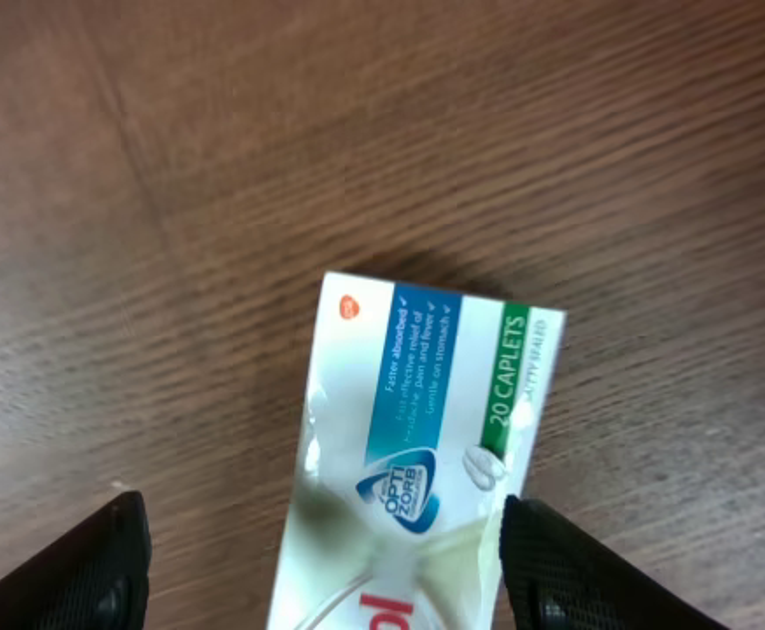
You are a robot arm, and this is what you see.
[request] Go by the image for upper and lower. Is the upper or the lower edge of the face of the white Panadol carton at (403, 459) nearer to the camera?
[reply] The upper edge
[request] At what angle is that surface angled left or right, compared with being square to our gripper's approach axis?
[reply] Left by 2°
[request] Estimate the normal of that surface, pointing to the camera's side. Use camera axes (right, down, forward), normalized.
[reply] (0.04, 0.08, -1.00)
